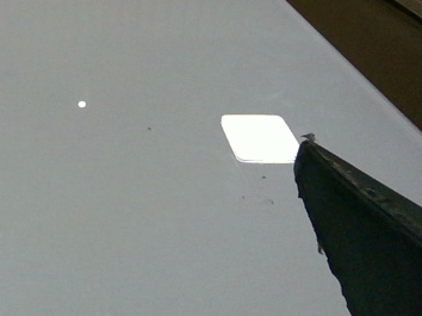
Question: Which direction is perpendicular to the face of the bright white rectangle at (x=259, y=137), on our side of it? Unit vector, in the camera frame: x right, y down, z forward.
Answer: (0.19, -0.75, -0.63)

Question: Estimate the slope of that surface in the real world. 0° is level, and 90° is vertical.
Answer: 0 deg.

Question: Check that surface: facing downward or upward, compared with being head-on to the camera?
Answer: Upward.

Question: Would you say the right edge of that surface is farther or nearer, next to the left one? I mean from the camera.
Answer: Farther.

